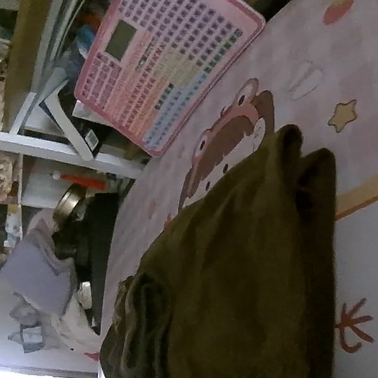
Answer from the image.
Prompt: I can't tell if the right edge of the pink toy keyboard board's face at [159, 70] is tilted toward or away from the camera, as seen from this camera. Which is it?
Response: Toward.

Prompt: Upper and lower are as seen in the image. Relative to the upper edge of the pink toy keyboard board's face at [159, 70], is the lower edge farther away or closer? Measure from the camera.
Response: Farther away.

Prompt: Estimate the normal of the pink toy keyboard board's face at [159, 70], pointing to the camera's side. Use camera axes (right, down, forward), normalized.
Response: (-0.46, 0.58, -0.67)

